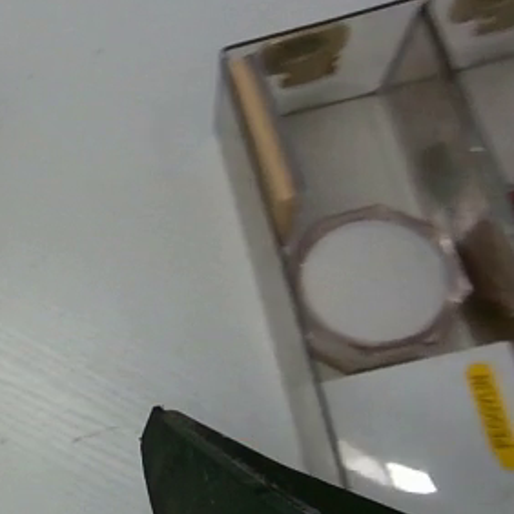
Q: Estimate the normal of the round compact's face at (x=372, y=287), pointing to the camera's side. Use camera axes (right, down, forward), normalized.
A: (0.10, -0.33, -0.94)
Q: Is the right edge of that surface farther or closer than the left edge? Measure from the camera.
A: Farther.
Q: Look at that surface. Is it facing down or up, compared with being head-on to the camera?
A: Up.
